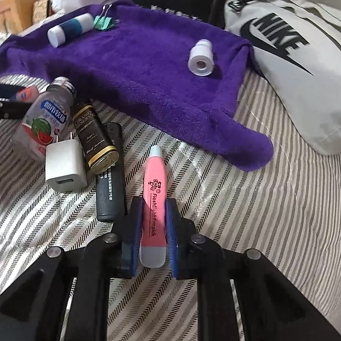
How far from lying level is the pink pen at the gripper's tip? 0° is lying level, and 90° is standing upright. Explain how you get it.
Ends: lower (x=153, y=268); upper (x=155, y=145)
Axis, upper to lower (right, down, forward): [0.03, 0.89, -0.45]
Up: [0.15, -0.39, -0.91]
Result: 4 deg
